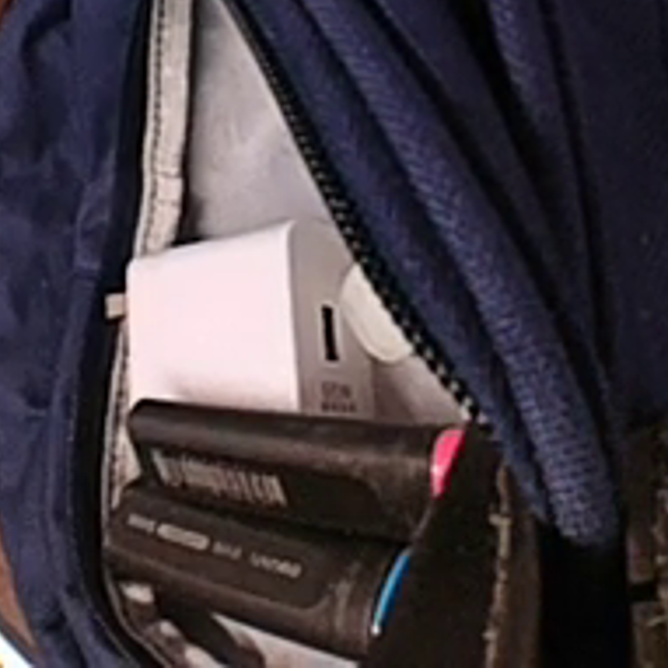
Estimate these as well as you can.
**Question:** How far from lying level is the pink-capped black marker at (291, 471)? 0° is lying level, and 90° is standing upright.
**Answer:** 15 deg.

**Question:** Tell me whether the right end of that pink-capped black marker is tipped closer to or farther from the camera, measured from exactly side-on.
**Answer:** Closer.

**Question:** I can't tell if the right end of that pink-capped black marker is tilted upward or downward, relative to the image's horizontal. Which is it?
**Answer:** Down.

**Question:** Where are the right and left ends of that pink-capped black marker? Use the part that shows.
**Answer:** (457, 495) and (126, 439)

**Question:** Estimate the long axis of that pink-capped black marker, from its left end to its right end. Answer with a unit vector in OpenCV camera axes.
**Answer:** x=0.81, y=0.06, z=-0.58

